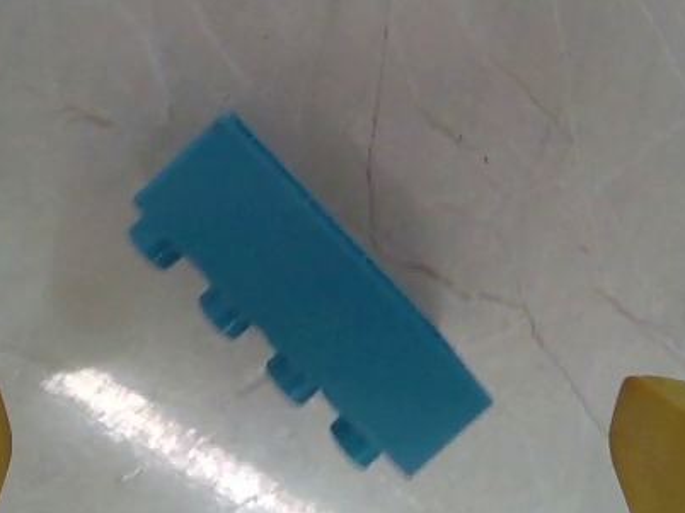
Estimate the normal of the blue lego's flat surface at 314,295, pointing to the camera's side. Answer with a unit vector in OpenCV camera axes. x=0.14, y=0.26, z=-0.96
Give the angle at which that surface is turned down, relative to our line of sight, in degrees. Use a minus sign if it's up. 18
